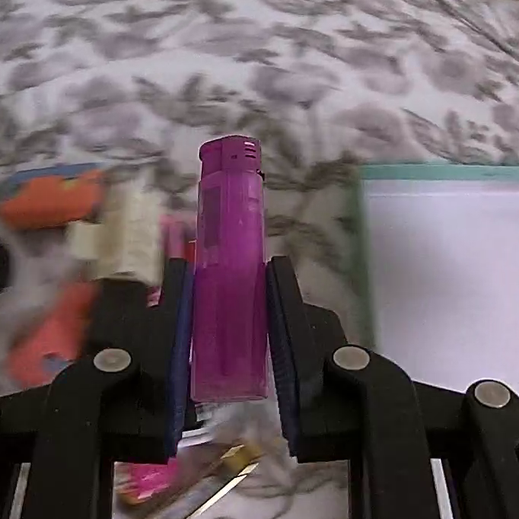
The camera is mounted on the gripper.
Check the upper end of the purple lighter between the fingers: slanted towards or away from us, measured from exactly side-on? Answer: Away.
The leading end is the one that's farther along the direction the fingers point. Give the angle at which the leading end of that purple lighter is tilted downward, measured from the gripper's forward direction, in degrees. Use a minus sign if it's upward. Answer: -41
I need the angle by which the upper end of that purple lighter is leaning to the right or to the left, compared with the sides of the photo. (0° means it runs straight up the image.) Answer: Right by 1 deg.
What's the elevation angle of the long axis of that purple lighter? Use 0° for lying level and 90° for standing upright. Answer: 1 deg.
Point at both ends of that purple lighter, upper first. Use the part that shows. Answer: [230, 135] and [227, 402]
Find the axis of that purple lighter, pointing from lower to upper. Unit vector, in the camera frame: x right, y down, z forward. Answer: (-0.02, -0.94, 0.35)
